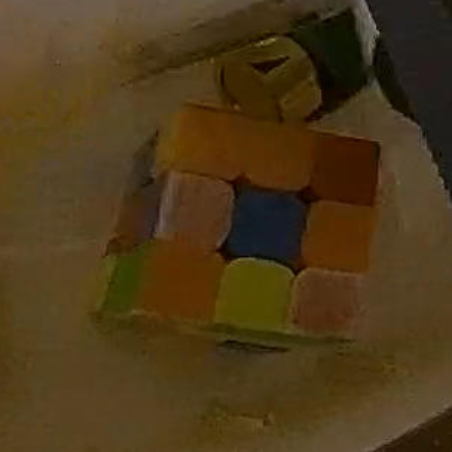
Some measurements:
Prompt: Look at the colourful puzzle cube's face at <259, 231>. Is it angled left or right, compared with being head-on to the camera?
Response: right

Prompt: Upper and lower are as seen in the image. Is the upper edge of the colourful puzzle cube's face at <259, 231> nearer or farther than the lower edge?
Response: farther

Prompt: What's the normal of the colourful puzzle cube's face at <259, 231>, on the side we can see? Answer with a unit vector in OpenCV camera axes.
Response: (0.31, -0.14, -0.94)

